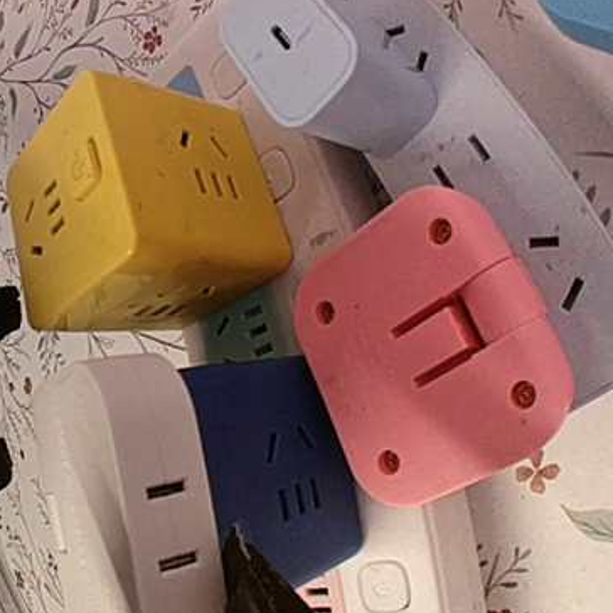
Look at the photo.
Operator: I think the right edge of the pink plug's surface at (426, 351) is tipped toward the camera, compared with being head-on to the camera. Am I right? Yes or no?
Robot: Yes.
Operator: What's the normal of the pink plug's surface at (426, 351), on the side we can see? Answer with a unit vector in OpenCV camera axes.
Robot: [-0.53, -0.01, -0.85]
